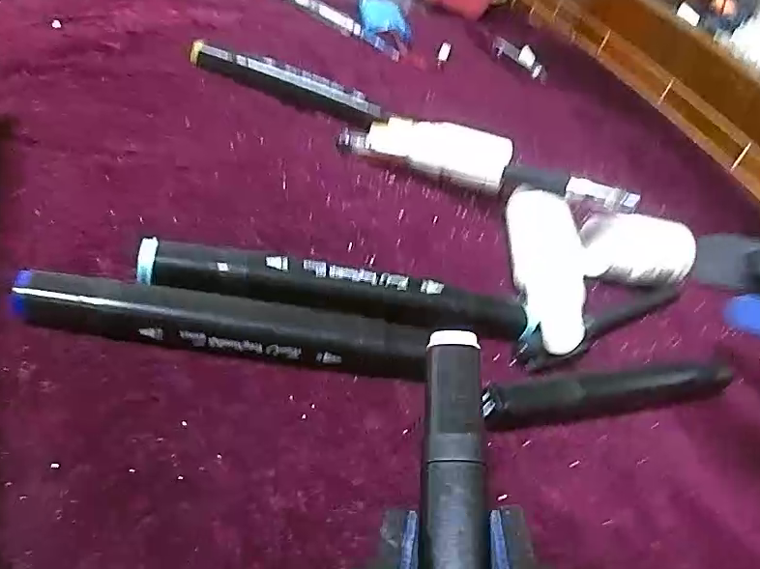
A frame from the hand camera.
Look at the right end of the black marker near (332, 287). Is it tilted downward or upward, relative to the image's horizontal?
down
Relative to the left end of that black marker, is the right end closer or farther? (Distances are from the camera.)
farther
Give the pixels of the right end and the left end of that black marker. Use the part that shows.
(527, 323) and (137, 256)
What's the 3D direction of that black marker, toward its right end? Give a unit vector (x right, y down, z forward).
(0.94, 0.17, 0.30)
